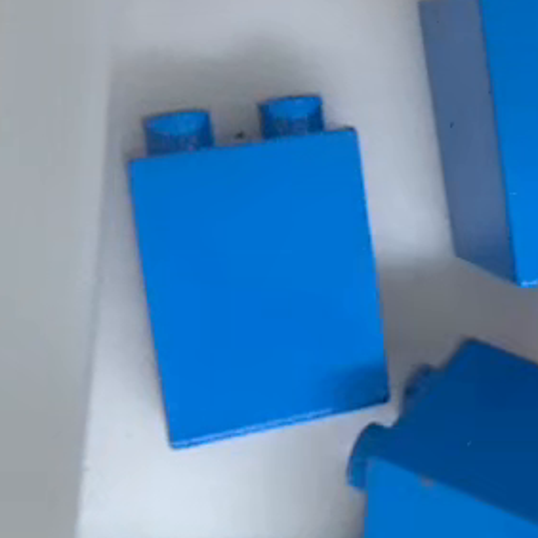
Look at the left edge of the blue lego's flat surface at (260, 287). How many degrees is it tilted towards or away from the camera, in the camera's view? Towards by 6°.
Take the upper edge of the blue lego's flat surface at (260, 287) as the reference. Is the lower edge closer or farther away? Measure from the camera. Farther away.
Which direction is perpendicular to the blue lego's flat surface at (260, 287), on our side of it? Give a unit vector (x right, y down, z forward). x=0.11, y=0.14, z=-0.98
